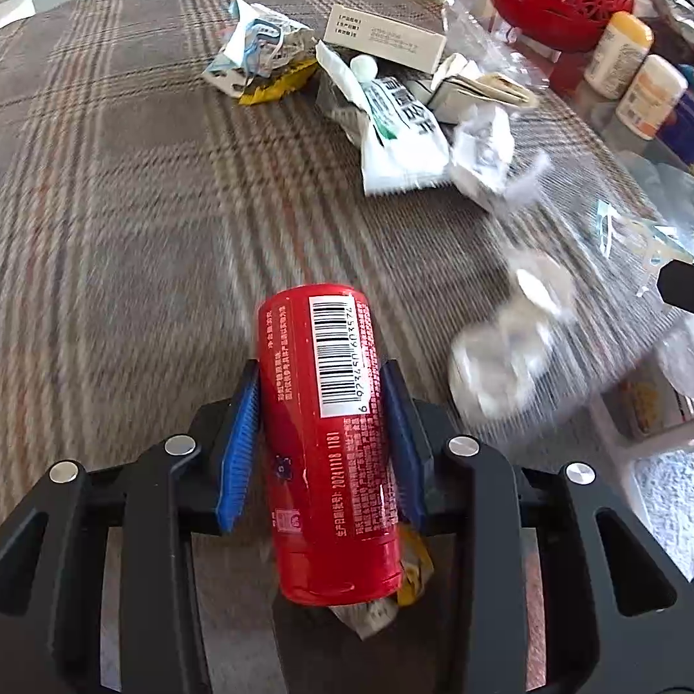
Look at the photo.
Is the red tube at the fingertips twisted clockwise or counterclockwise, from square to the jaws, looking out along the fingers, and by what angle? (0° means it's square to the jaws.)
counterclockwise by 7°
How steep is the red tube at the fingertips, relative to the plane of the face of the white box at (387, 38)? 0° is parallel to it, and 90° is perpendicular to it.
52°
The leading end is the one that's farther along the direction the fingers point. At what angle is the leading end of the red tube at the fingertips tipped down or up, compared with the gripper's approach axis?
up by 50°
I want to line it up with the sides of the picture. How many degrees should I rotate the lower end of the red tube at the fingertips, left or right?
turn it left by 5°
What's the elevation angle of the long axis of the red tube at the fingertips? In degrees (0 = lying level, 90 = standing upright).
7°
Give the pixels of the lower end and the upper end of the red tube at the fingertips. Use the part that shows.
(340, 604) and (311, 285)
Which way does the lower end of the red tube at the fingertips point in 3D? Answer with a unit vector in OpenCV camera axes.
(0.11, 0.97, -0.23)
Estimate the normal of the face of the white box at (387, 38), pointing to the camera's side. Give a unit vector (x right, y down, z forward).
(-0.19, 0.66, -0.73)
